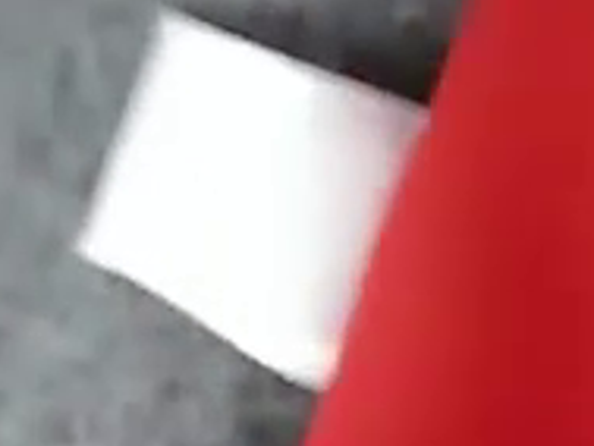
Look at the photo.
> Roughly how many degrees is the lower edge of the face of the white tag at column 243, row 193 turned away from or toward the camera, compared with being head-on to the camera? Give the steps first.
Normal (right, down, forward): x=0.30, y=0.42, z=-0.85
Result: Away from the camera by 25 deg
